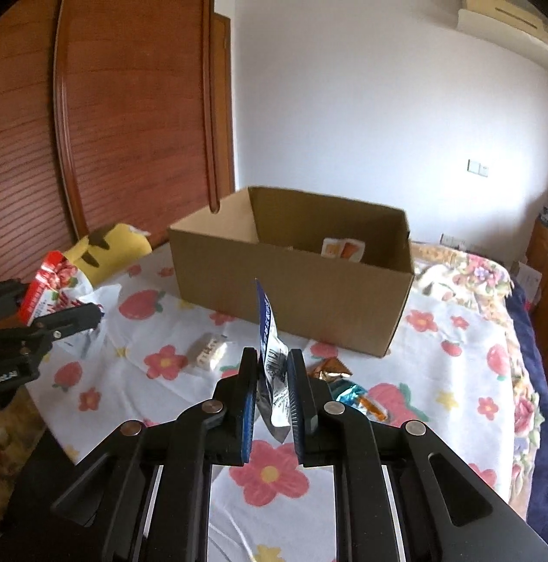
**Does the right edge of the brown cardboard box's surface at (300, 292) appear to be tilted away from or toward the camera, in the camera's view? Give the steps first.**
Normal (right, down, forward): (-0.38, 0.55, -0.75)
Result: toward

